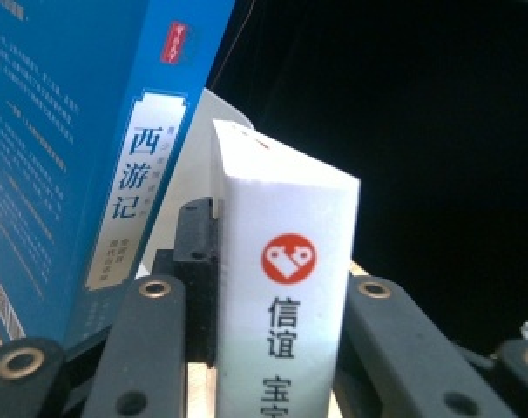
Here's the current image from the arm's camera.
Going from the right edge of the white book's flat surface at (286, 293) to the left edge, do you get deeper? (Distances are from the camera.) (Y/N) N
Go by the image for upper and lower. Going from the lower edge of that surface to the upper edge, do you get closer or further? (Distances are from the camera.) Closer
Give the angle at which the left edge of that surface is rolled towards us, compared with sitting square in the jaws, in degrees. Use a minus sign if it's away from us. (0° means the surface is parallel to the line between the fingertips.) -2
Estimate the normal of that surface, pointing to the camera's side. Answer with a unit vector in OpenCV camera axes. x=0.11, y=0.21, z=-0.97
